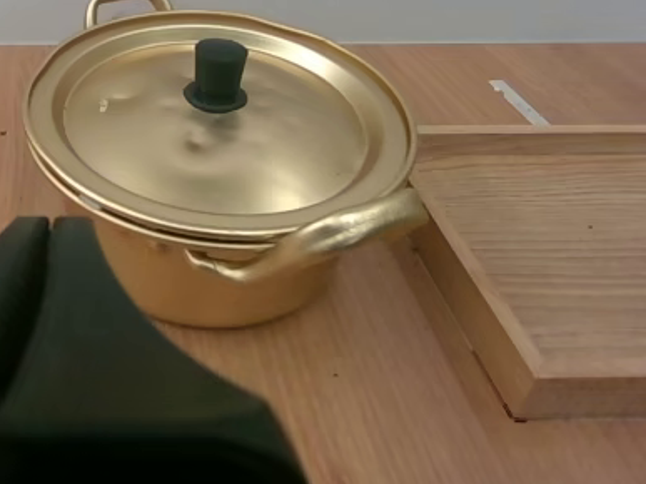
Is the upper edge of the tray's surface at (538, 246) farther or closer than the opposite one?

farther

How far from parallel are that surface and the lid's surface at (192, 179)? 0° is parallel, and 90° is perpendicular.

3°

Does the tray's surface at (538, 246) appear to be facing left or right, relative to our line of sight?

right

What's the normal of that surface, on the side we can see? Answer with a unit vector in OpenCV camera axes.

x=0.19, y=-0.72, z=-0.67

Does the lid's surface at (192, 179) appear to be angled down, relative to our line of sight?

no

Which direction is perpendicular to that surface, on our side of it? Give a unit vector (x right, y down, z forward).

x=0.19, y=-0.69, z=-0.70

